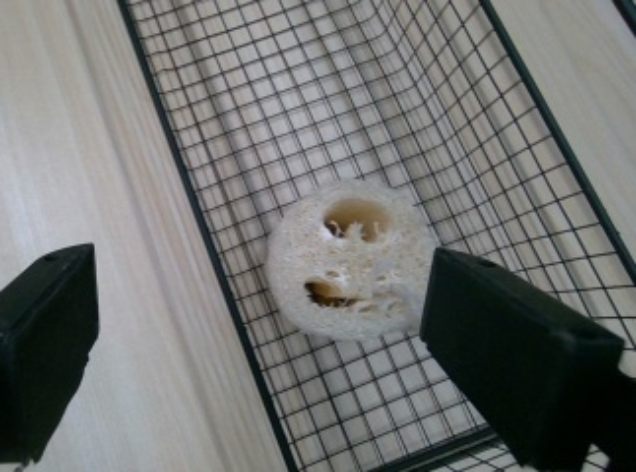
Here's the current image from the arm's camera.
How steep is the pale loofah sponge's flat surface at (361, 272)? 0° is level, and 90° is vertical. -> 12°.
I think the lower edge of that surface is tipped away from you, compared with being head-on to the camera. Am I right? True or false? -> False.
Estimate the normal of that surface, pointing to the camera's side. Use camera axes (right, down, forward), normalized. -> x=-0.02, y=-0.22, z=-0.97
